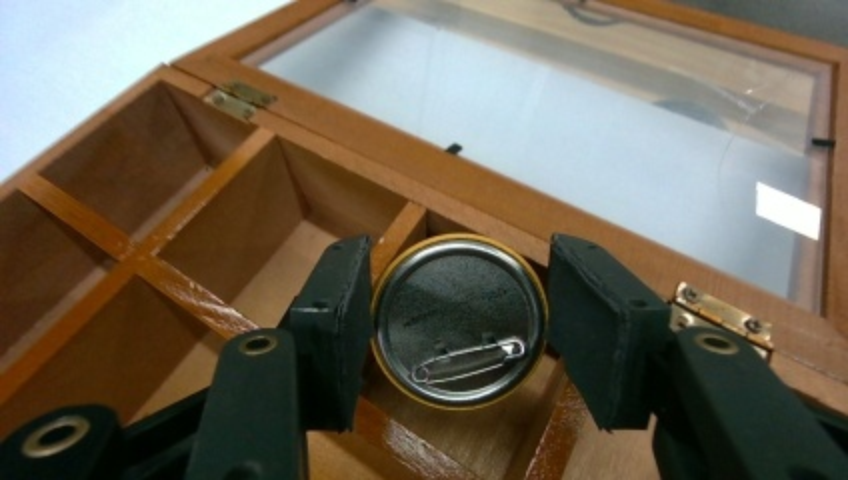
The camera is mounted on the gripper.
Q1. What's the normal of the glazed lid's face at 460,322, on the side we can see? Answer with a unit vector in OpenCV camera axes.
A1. x=-0.05, y=-0.09, z=-0.99

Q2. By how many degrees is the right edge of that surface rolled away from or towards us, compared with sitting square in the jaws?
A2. Towards us by 3°

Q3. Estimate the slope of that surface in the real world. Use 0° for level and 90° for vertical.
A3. 25°

